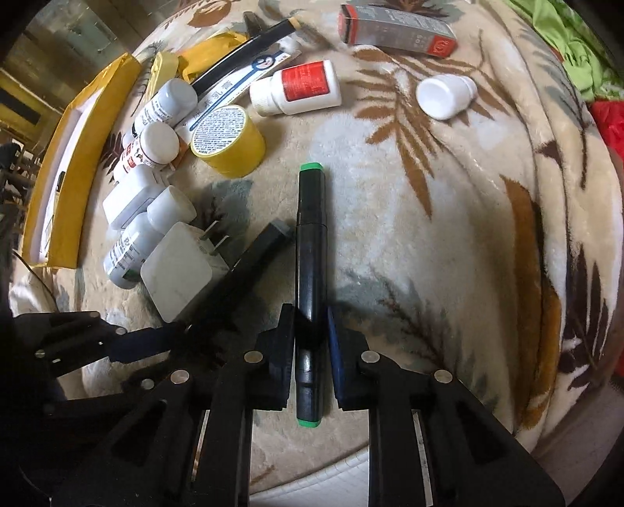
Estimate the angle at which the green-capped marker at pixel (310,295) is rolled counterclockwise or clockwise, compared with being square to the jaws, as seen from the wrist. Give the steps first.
Ends: upper (311,162); lower (308,427)
Axis, lower to upper (right, down, forward): x=0.01, y=-0.99, z=0.14
Fingers: x=-0.01, y=-0.25, z=0.97
Result: Clockwise by 1 deg.
